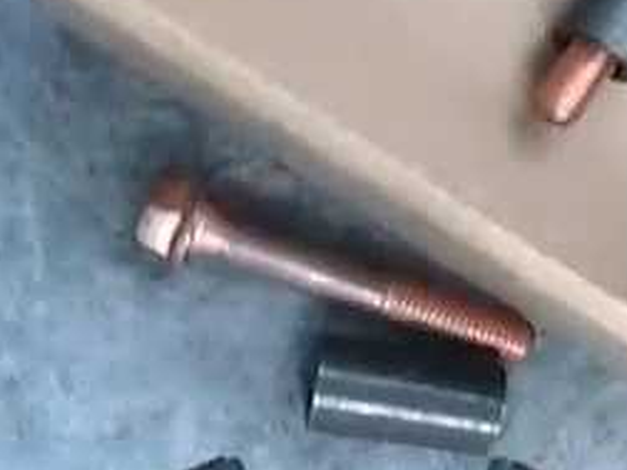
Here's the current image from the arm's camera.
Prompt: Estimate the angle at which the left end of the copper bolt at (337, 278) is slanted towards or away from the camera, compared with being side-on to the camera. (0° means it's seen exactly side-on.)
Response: towards by 12 deg

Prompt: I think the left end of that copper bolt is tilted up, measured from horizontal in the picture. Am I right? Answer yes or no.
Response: yes

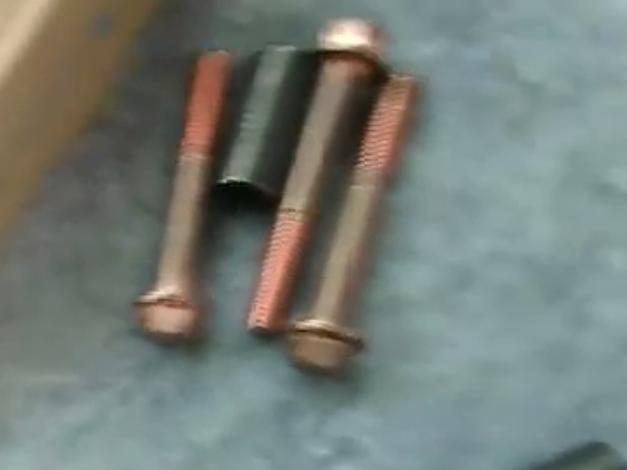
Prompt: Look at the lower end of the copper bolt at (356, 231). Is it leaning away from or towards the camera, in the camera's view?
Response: towards

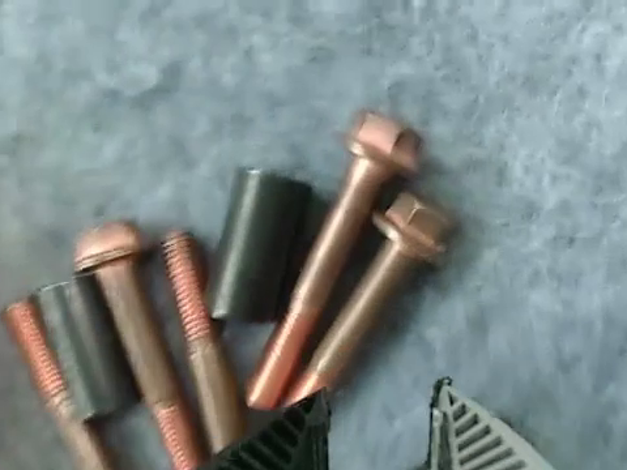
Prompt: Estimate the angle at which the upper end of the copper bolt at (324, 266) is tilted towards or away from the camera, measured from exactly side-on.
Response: towards by 14 deg

